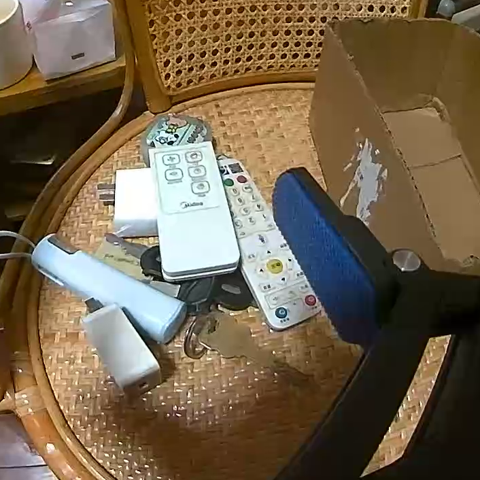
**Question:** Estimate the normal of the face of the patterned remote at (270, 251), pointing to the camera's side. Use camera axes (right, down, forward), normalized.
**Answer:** x=0.21, y=-0.52, z=-0.83

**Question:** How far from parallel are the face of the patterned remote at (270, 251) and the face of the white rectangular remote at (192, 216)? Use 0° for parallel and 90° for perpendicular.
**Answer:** 7 degrees

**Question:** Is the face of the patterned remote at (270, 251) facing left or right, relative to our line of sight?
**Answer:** Right

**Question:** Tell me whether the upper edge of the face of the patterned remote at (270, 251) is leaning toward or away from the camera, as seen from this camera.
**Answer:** Away

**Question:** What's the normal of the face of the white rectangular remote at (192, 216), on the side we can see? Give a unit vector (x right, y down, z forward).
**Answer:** x=0.11, y=-0.48, z=-0.87

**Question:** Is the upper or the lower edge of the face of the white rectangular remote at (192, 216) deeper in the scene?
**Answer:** The upper edge

